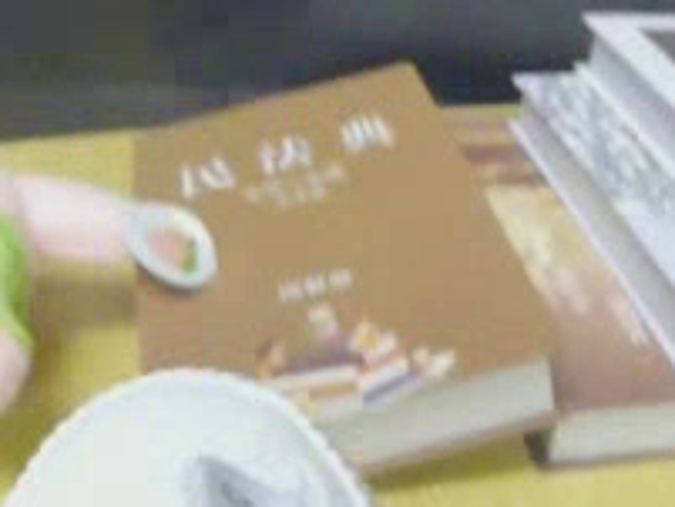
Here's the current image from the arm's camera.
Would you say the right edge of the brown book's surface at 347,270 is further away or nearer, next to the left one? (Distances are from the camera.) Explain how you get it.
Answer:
Normal (right, down, forward): [-0.19, -0.79, -0.59]
Result: Nearer
